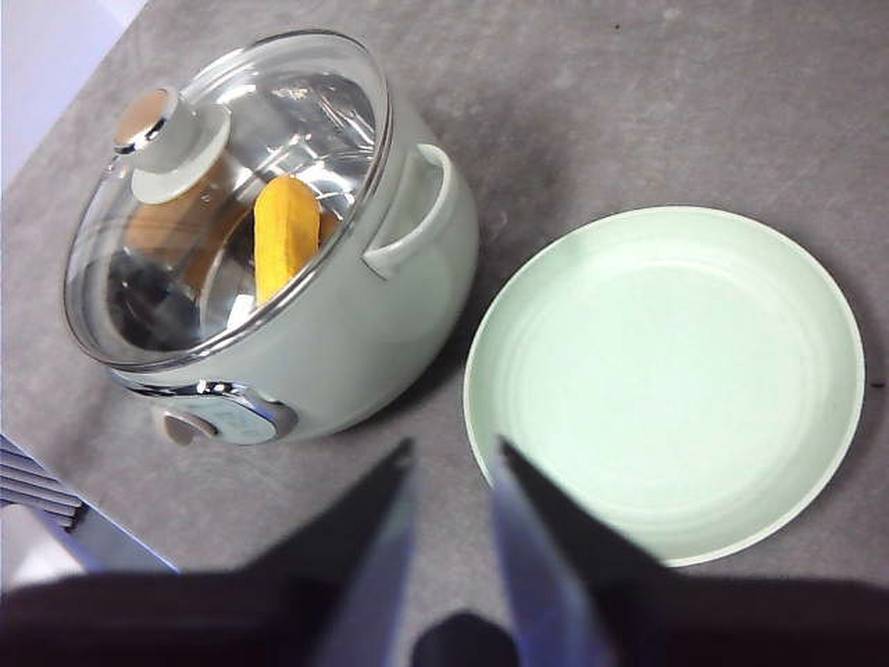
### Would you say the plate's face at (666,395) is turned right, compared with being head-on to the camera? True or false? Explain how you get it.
Normal (right, down, forward): (-0.46, -0.42, -0.79)
Result: false

